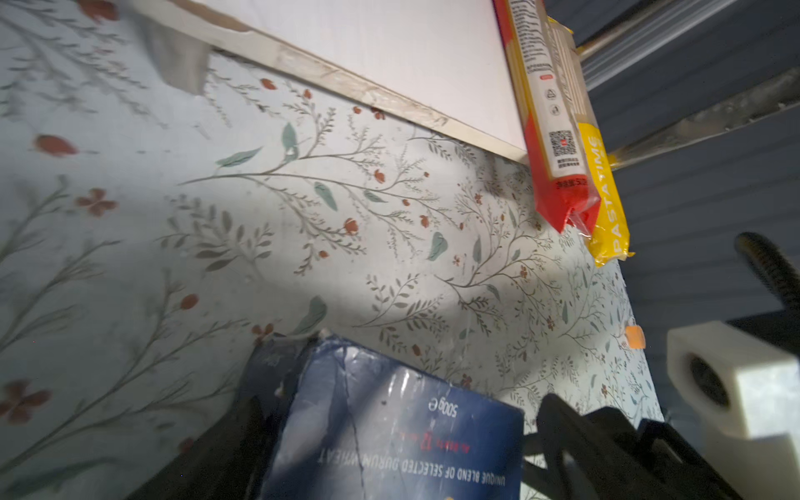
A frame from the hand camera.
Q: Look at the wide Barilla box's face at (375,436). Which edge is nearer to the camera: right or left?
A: Left
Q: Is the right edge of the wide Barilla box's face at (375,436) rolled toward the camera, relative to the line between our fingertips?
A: No
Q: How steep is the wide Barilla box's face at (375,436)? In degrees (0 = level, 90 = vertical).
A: 6°
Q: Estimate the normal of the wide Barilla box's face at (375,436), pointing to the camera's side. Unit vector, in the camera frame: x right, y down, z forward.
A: [0.64, -0.13, -0.76]
